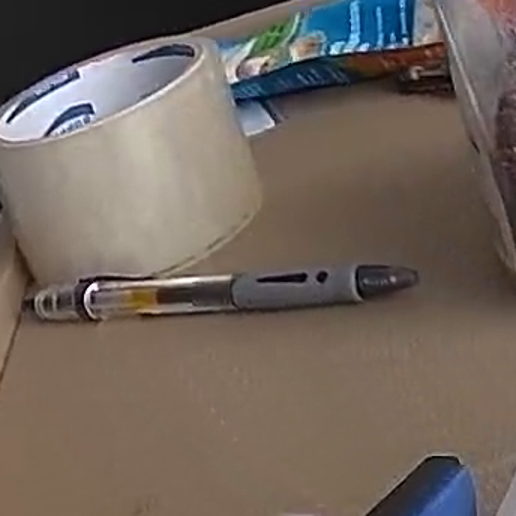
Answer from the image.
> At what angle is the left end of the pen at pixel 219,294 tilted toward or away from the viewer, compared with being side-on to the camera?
away from the viewer by 33 degrees
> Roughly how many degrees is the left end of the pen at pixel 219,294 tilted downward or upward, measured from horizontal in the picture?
downward by 3 degrees
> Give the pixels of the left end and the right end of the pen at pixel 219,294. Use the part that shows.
22,304 and 416,282
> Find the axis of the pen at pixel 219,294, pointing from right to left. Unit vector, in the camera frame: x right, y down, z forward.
(-0.86, 0.06, 0.50)
